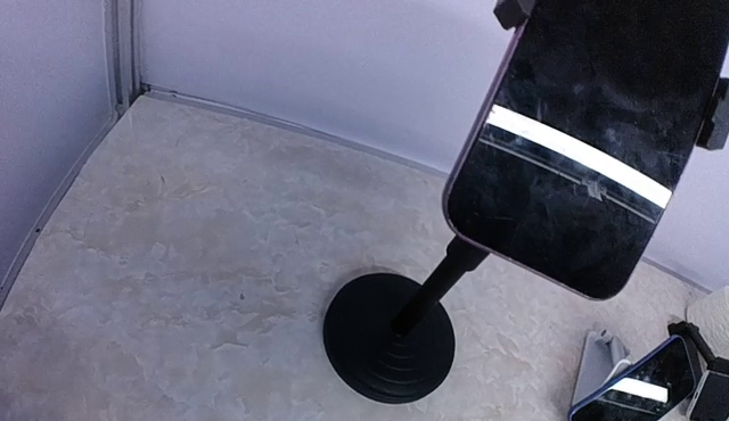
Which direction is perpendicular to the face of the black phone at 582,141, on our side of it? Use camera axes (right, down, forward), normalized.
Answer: (-0.12, 0.21, -0.97)
